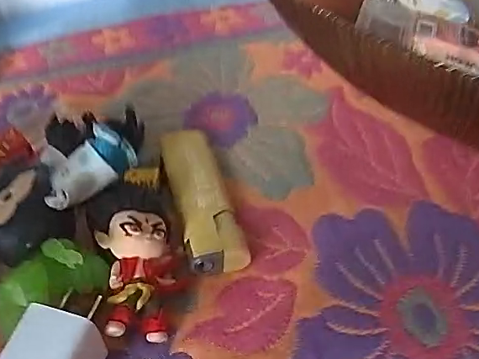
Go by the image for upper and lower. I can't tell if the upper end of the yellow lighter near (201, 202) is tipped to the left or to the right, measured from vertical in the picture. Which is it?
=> Left.
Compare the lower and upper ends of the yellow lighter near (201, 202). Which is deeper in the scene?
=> Upper.
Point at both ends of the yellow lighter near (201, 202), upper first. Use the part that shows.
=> (180, 129) and (220, 276)
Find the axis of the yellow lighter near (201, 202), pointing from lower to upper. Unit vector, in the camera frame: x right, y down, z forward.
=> [-0.24, -0.67, 0.71]
